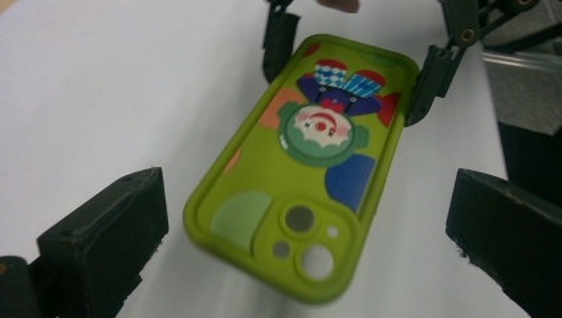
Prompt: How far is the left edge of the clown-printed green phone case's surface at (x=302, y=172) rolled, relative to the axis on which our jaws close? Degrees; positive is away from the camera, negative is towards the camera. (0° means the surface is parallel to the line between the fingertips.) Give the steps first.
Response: Normal (right, down, forward): (-0.02, -0.51, -0.86)
Line between the fingertips: (1.00, 0.00, 0.00)
Result: 1

